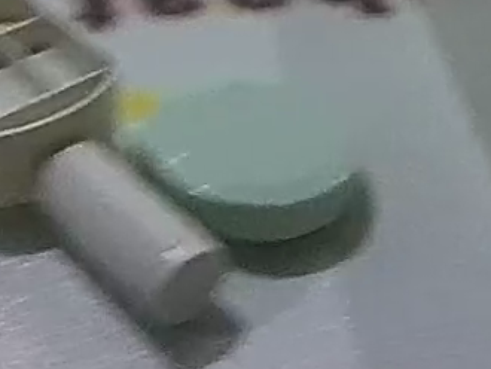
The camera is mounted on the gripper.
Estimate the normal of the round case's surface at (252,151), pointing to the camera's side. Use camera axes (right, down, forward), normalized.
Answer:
[0.05, -0.73, -0.68]
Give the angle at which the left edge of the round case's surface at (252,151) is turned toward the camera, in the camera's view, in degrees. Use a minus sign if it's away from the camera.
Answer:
5
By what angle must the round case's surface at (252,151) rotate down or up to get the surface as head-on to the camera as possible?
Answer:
turn it down by 49 degrees
